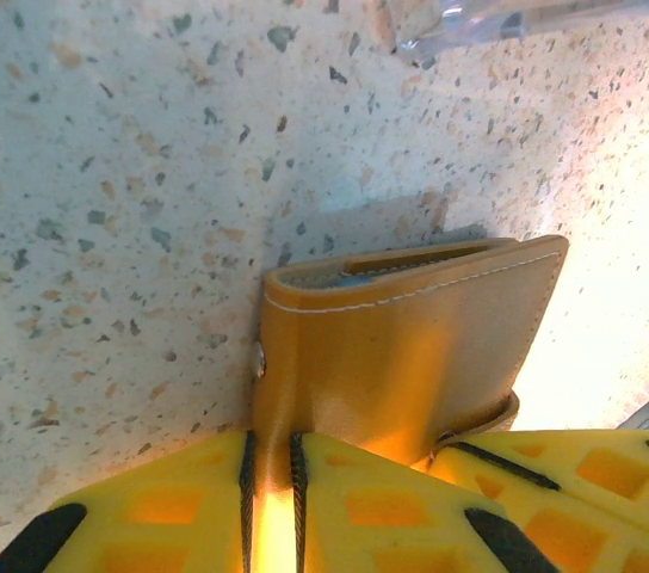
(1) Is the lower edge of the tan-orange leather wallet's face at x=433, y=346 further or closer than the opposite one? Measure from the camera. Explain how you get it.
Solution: Normal (right, down, forward): x=0.58, y=0.39, z=-0.71
Result: further
